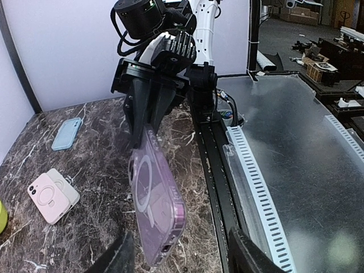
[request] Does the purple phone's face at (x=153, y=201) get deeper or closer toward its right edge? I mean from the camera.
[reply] Closer.
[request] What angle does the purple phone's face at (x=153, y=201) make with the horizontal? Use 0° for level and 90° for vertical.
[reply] 60 degrees.
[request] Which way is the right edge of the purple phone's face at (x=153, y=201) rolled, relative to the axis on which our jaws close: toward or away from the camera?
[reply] Toward.
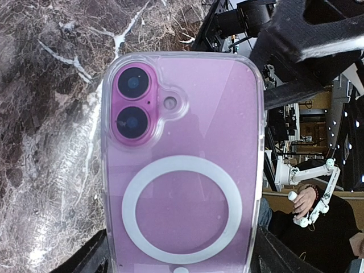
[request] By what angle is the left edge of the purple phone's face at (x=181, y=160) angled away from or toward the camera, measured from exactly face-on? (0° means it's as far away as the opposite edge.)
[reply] 1 degree toward.
